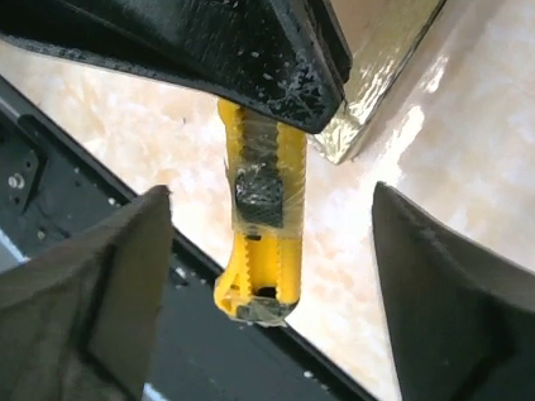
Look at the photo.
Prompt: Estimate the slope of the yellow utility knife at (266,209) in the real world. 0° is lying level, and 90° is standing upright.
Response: 27°

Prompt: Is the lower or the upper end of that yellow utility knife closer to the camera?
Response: the upper end

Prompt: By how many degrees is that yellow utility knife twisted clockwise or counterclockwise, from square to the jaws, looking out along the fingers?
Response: clockwise by 2°

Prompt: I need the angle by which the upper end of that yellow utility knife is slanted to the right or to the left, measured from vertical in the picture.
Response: to the right by 3°

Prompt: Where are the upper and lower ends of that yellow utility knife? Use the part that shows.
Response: (271,101) and (261,324)

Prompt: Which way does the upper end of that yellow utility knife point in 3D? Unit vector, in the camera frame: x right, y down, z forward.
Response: (0.03, -0.65, -0.76)

